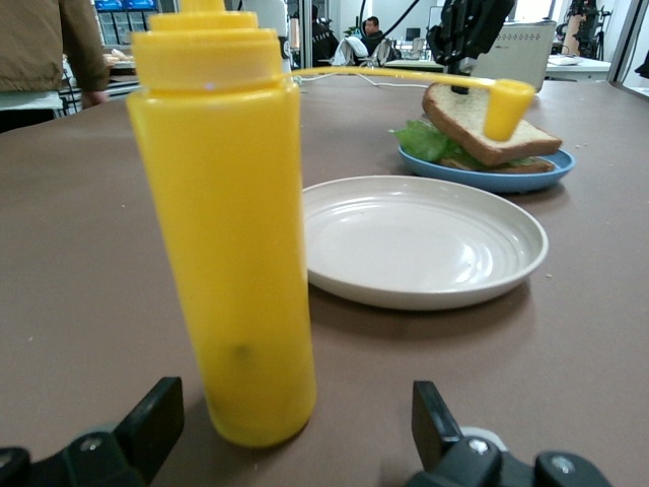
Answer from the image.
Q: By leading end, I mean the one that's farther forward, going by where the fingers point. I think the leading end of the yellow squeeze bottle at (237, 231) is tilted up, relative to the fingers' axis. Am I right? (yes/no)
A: no
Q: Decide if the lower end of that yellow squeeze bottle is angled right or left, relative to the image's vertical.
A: right
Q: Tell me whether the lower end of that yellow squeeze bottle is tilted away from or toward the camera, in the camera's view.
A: away
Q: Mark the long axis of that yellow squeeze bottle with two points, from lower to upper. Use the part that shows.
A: (268, 446) and (204, 0)
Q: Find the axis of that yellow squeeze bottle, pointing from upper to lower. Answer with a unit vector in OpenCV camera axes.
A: [0.02, 0.87, 0.49]
